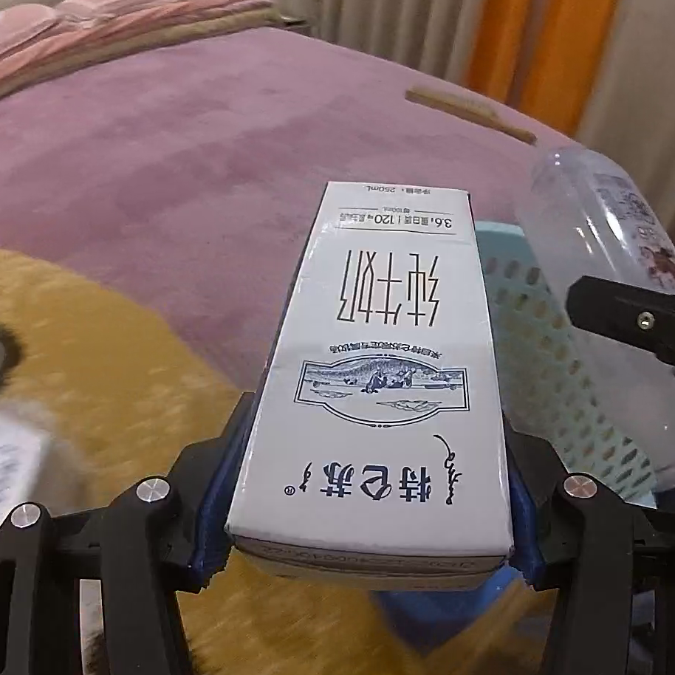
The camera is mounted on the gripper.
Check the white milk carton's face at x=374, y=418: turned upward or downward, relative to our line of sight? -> Up
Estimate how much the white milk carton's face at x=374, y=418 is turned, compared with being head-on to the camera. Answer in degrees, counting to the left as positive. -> 1
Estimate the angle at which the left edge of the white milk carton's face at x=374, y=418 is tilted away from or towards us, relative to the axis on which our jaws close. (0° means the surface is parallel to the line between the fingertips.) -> 2 deg away
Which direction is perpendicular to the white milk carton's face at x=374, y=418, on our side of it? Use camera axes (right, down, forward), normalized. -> x=-0.07, y=-0.65, z=-0.75
